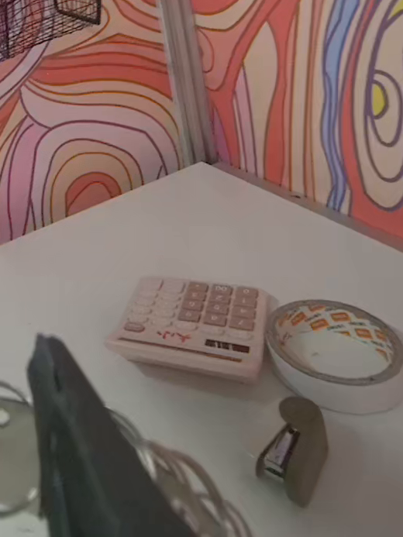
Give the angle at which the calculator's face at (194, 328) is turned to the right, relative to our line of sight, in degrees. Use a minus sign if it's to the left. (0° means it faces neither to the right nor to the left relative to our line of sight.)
-5
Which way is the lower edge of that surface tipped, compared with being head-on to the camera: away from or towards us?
towards us
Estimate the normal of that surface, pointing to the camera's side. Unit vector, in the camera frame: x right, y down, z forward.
(-0.06, -0.87, -0.48)
